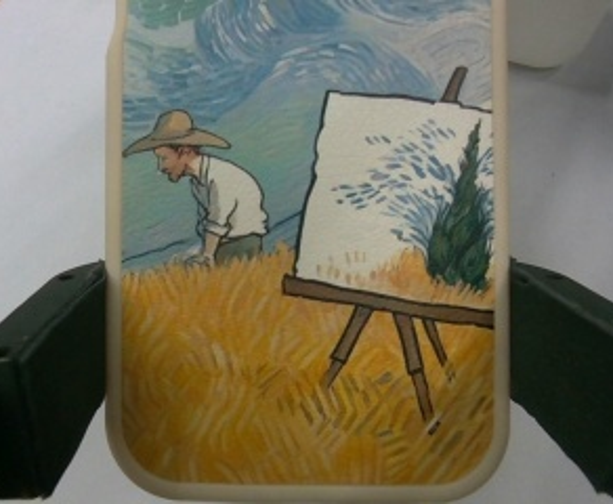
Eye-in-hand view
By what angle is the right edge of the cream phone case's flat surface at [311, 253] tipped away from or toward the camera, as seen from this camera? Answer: away from the camera by 4 degrees
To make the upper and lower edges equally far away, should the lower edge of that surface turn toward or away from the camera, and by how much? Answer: turn it away from the camera by 5 degrees
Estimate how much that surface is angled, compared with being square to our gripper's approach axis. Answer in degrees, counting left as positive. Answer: 2
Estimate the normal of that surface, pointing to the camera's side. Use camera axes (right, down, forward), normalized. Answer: x=0.06, y=-0.08, z=-0.99
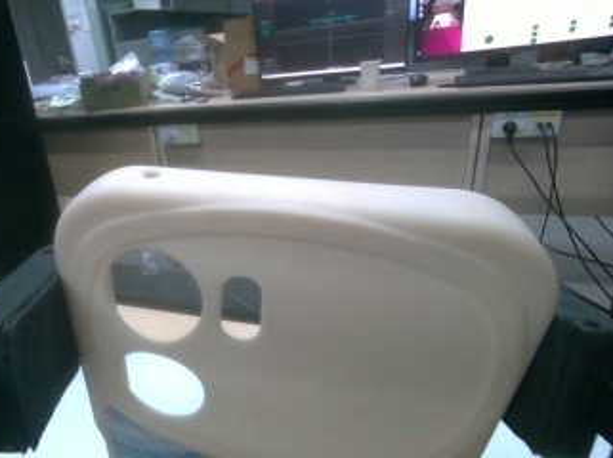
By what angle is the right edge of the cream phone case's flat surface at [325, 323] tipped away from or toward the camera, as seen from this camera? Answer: 0 degrees
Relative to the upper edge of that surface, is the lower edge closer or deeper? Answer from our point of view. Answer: deeper
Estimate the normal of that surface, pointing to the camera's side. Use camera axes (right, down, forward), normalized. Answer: x=-0.03, y=0.36, z=-0.93
